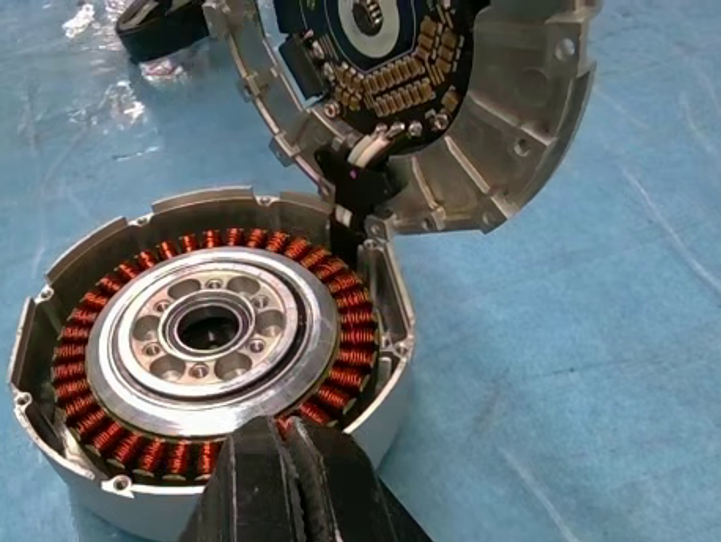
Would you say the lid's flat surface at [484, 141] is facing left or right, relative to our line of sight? Left
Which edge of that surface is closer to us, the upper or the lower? The upper edge
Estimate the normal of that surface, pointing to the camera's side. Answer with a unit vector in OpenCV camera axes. x=-0.71, y=0.37, z=-0.60
